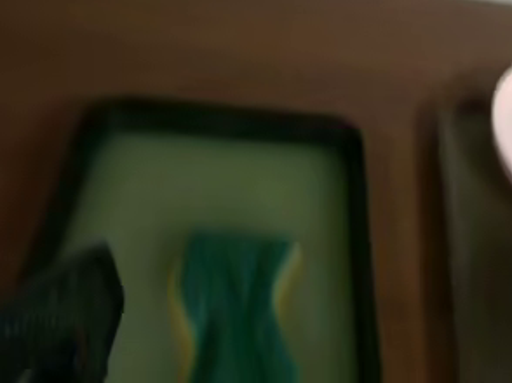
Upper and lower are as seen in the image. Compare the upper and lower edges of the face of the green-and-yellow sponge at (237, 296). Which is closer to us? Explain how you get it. Normal (right, down, forward): (0.02, -0.48, -0.88)
Result: the lower edge
